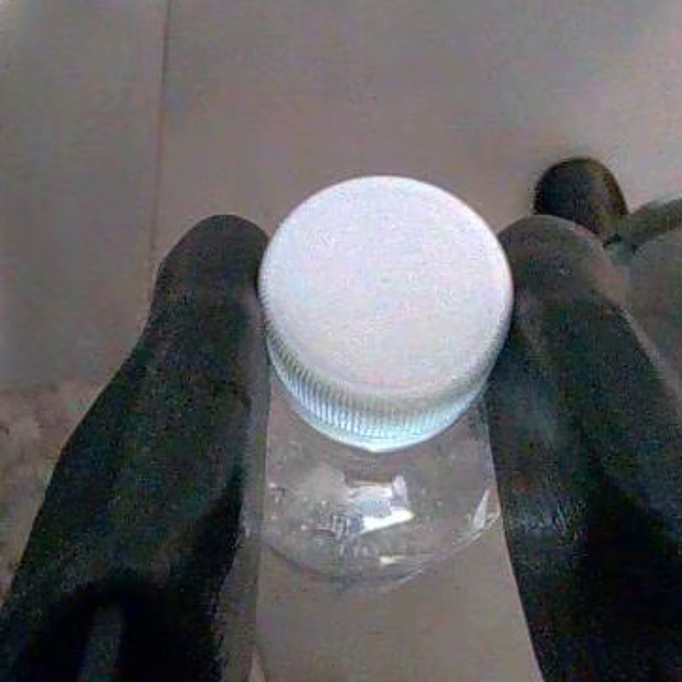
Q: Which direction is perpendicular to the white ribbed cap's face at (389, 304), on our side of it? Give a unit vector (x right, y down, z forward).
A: x=-0.01, y=-0.36, z=-0.93
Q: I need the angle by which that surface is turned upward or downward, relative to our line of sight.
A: 24° up
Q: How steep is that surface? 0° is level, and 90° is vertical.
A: 38°
